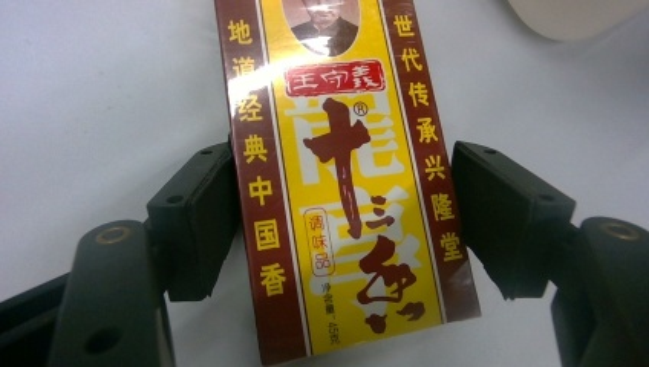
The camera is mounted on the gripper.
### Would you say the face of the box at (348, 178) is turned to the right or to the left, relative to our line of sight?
Right.

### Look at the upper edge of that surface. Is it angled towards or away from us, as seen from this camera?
Away.

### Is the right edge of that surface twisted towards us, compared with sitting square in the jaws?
No.

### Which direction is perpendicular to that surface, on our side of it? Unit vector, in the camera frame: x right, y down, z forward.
[0.14, -0.17, -0.98]

